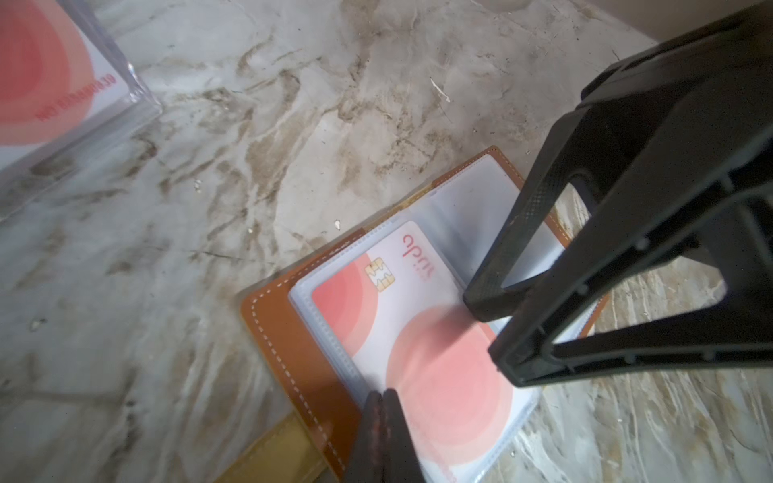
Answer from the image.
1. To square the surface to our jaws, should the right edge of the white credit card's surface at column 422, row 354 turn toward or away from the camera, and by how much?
turn it toward the camera by 14 degrees
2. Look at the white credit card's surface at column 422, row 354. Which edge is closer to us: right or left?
left
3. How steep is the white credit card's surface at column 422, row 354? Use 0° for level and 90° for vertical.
2 degrees
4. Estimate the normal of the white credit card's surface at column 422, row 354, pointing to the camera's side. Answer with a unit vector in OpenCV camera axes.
(0.26, -0.32, -0.91)
